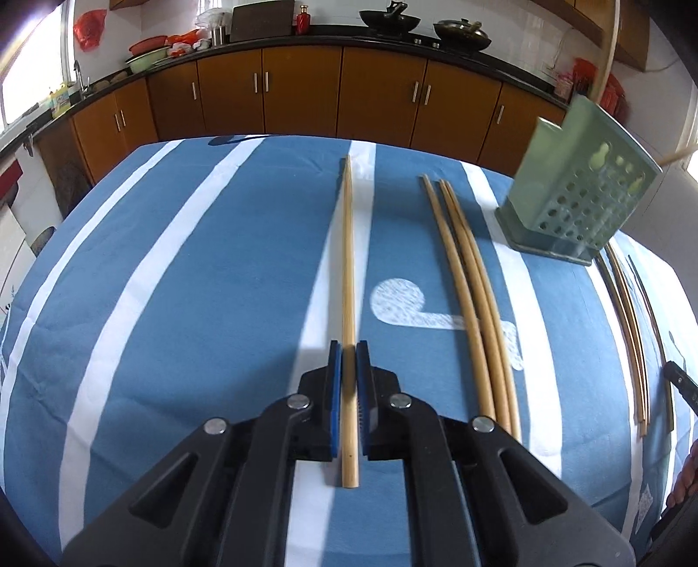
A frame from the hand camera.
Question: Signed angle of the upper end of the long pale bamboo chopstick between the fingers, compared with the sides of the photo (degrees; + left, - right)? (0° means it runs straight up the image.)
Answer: 0

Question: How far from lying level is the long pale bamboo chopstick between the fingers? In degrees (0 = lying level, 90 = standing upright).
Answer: 1°

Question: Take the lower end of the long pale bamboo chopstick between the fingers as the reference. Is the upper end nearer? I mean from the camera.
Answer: no

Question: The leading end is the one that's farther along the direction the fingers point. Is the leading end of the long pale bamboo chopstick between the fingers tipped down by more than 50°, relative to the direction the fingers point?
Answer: no

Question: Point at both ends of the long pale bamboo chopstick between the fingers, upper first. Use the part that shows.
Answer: (347, 155) and (350, 487)

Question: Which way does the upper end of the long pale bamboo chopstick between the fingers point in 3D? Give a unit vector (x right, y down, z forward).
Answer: [-0.01, -0.79, 0.61]

